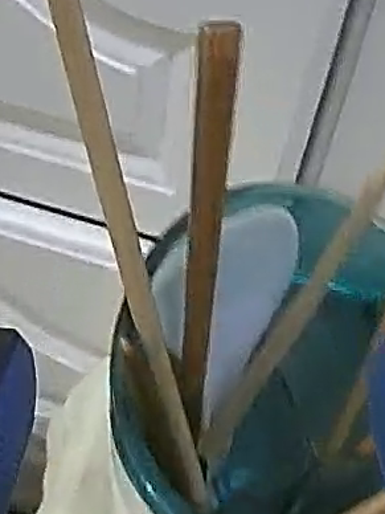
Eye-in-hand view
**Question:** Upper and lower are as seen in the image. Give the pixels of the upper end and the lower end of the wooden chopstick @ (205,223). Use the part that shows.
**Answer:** (220,21) and (189,425)

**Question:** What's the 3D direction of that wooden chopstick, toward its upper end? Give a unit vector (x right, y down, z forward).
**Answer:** [0.06, -0.84, -0.54]

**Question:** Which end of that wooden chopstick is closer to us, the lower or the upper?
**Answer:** The upper end

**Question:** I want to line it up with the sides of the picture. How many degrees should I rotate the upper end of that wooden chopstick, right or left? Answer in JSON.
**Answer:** {"turn": "left", "degrees": 5}

